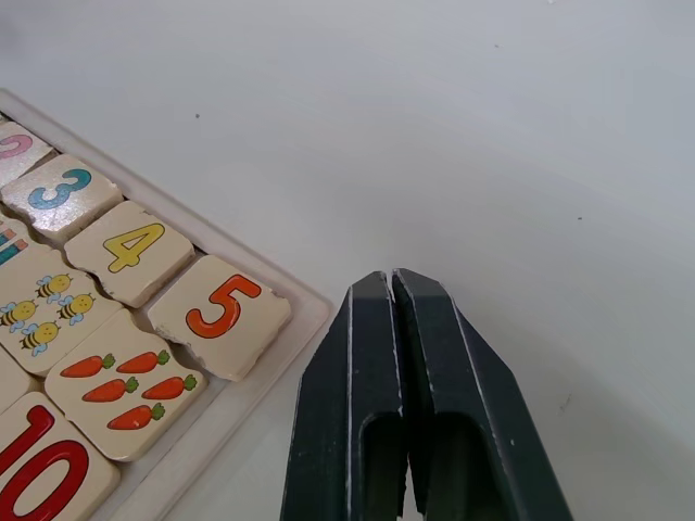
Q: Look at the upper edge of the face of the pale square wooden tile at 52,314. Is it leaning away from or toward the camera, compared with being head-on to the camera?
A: away
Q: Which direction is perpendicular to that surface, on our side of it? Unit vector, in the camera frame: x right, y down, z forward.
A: (0.02, -0.58, -0.81)
